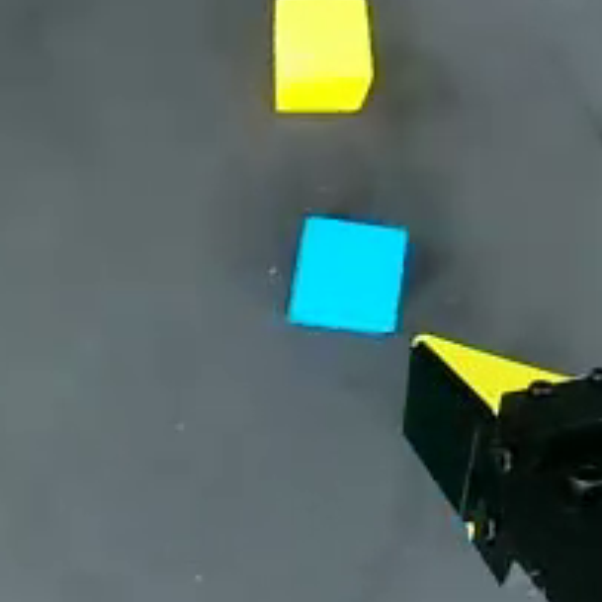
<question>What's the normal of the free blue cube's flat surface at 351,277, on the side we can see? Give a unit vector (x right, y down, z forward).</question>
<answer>x=0.04, y=-0.03, z=-1.00</answer>
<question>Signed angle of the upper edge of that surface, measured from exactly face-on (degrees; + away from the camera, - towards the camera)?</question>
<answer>4</answer>
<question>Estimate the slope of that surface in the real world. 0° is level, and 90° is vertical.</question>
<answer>2 degrees</answer>
